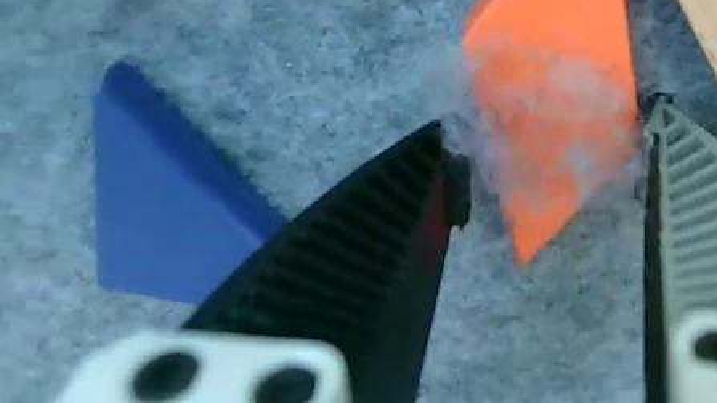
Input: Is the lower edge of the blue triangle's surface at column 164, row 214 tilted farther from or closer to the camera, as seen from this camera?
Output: farther
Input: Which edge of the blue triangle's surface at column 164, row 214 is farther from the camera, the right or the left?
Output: left
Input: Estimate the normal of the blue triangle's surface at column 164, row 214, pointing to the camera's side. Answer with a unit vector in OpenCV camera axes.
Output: [-0.14, 0.66, -0.73]
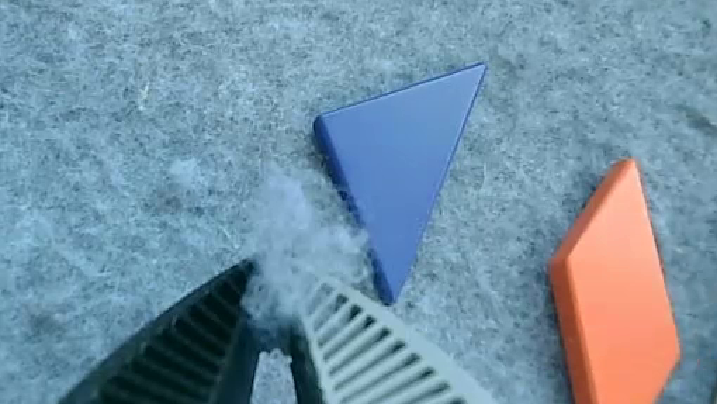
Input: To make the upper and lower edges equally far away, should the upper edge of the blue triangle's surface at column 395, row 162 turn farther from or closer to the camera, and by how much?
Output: turn it closer to the camera by 13°
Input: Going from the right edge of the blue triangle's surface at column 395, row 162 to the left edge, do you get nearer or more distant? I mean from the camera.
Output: nearer
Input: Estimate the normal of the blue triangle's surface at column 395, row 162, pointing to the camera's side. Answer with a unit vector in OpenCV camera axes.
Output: [0.22, -0.16, -0.96]
